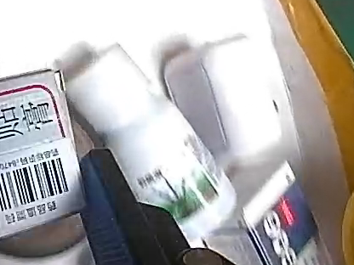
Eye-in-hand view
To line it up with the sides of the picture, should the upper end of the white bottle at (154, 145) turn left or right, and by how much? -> turn it right by 39°
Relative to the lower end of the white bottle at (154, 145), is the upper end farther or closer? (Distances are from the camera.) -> closer
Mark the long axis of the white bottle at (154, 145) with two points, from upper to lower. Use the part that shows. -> (85, 63) and (221, 227)
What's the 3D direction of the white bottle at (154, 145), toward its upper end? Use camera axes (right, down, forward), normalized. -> (-0.63, -0.75, -0.17)
